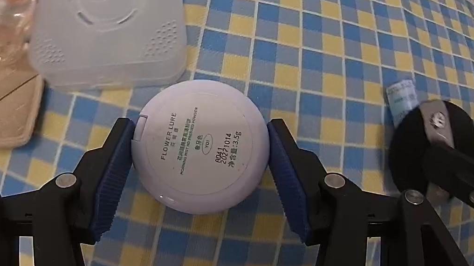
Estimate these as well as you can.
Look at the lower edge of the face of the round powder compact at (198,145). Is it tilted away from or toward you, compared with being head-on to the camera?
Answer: toward me
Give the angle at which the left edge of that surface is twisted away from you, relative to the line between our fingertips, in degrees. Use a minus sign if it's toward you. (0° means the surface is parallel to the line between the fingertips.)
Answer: 0
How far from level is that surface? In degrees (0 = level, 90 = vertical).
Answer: 2°
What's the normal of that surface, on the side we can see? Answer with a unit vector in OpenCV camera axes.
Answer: (0.14, -0.18, -0.97)
